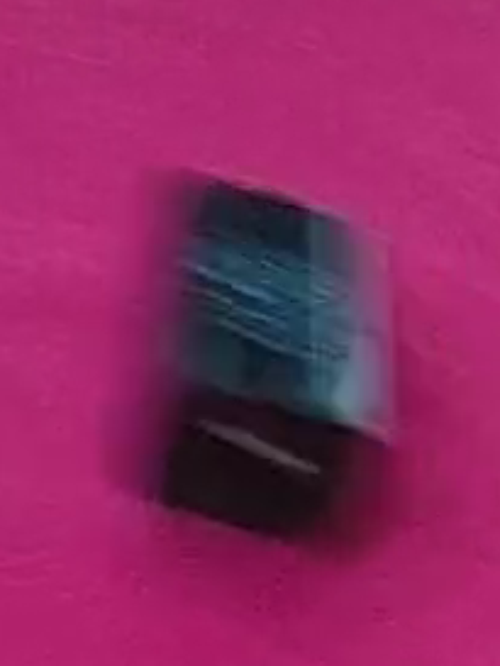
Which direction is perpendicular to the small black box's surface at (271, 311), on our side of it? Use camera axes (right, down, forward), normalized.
(0.27, -0.73, -0.63)
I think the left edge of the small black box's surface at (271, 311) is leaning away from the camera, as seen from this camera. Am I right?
no
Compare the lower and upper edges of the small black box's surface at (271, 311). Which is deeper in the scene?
upper
